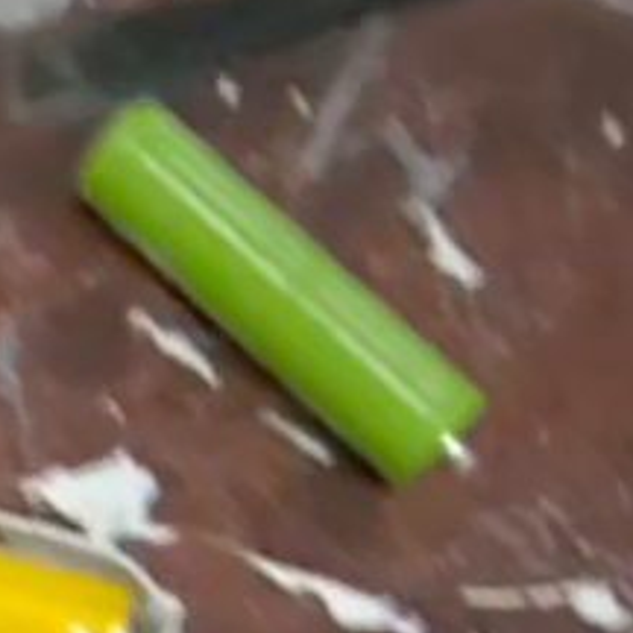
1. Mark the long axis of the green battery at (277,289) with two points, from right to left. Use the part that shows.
(459,451) and (100,132)
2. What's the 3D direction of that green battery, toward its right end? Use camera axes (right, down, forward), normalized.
[0.74, 0.67, -0.06]
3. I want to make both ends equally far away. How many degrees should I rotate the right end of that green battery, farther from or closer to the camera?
turn it 5 degrees farther from the camera
